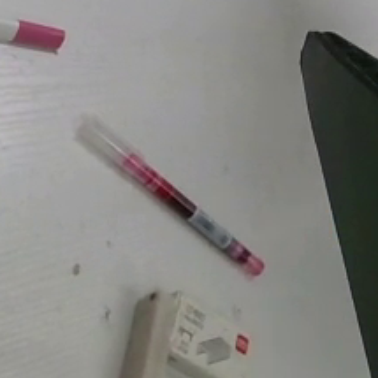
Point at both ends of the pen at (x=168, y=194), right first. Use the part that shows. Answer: (x=262, y=272) and (x=81, y=122)
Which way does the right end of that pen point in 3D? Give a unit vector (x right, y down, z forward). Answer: (0.73, 0.58, 0.37)
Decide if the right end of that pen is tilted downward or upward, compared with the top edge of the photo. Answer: Downward.
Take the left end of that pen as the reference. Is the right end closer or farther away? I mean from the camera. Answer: Farther away.
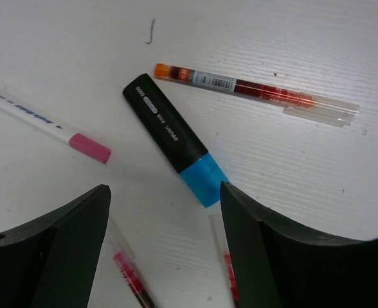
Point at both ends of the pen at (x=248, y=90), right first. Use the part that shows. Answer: (x=356, y=116) and (x=155, y=67)
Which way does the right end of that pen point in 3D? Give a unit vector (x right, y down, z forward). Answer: (0.97, 0.25, 0.01)
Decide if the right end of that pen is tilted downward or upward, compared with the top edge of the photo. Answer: Downward.
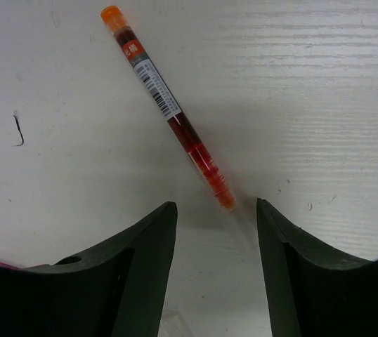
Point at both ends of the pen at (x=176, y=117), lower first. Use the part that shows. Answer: (x=234, y=208) and (x=106, y=7)
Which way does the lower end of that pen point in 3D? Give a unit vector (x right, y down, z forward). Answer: (0.54, 0.84, 0.08)
